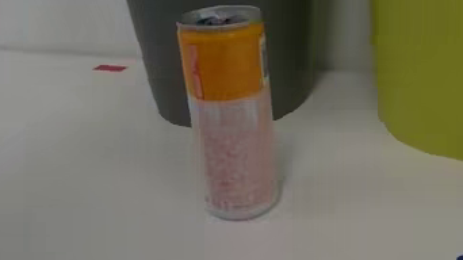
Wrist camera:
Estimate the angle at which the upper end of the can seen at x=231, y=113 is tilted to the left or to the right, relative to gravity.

left by 1 degree

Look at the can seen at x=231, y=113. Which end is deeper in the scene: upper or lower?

lower

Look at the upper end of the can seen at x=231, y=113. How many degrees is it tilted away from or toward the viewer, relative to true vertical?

0 degrees

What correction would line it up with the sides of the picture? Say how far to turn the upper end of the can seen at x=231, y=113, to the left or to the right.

turn it right by 8 degrees

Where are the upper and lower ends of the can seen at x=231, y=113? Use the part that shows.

x=216, y=6 and x=246, y=218

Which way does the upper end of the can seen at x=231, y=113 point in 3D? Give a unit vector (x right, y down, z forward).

x=-0.13, y=-0.89, z=-0.43

